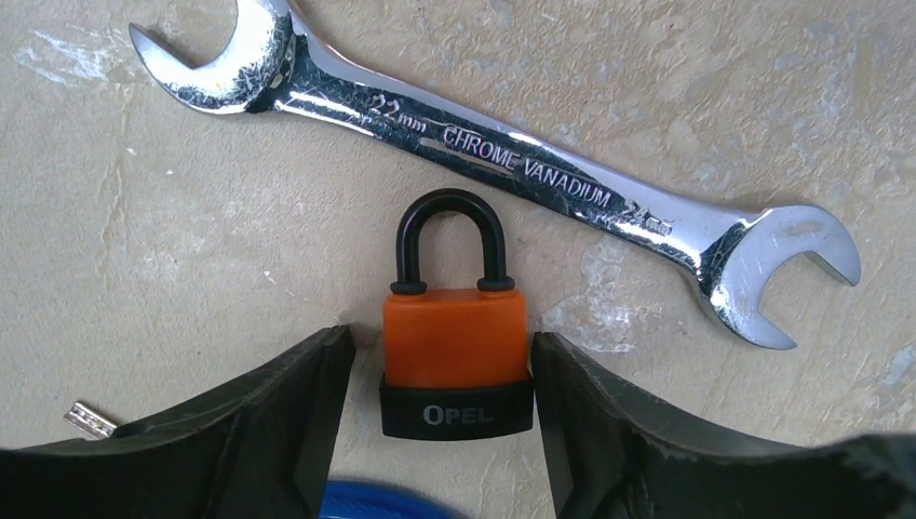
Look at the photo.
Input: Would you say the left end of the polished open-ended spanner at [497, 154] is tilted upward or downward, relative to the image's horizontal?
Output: upward
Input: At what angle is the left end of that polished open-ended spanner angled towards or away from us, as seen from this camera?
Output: towards us by 10 degrees
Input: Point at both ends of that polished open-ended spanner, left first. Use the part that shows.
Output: [134, 5] and [847, 301]
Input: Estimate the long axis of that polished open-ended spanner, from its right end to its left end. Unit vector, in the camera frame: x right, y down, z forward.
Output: [-0.93, -0.35, -0.11]
